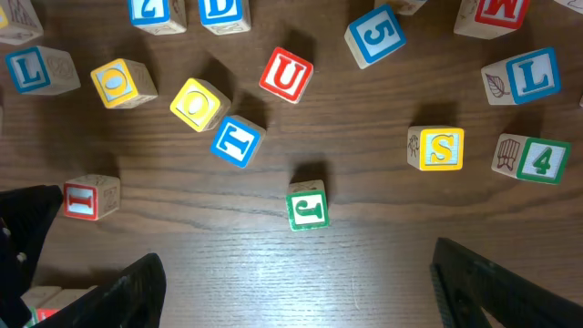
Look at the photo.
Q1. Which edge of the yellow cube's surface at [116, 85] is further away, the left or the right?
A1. Left.

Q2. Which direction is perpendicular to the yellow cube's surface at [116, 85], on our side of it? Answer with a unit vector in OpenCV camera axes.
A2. (-0.08, 0.20, -0.98)

